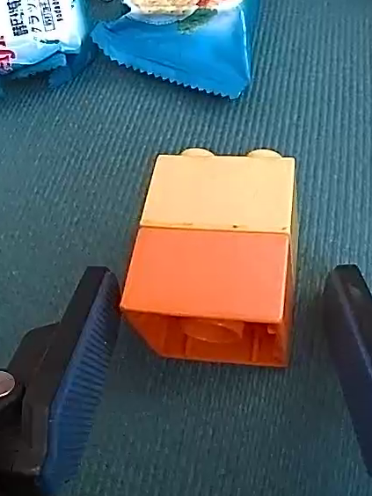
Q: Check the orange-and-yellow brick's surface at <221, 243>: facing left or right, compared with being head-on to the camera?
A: left
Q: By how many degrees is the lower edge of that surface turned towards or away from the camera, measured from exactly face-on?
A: towards the camera by 30 deg
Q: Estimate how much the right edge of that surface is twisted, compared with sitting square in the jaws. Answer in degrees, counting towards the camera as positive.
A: 9
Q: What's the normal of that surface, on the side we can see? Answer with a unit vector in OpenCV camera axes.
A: (-0.19, -0.49, -0.85)
